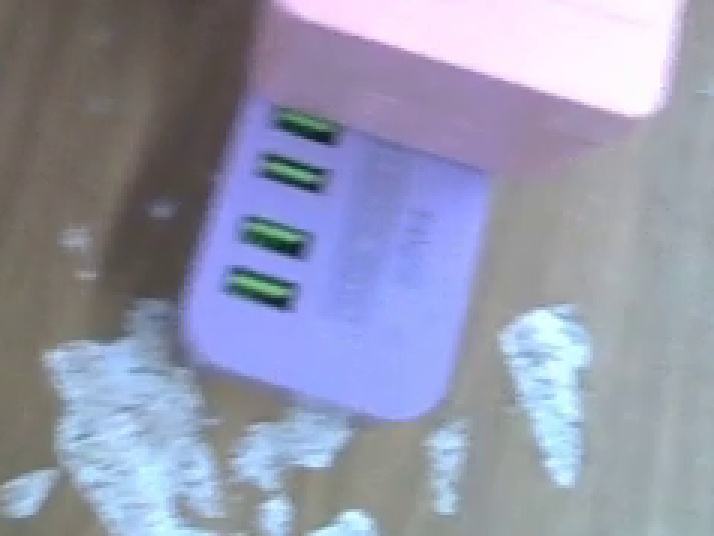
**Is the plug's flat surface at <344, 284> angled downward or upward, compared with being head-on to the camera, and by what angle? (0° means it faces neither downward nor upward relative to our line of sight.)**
up by 7 degrees

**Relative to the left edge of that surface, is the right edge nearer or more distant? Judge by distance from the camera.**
more distant

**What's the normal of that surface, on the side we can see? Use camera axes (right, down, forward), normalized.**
x=0.15, y=-0.13, z=-0.98

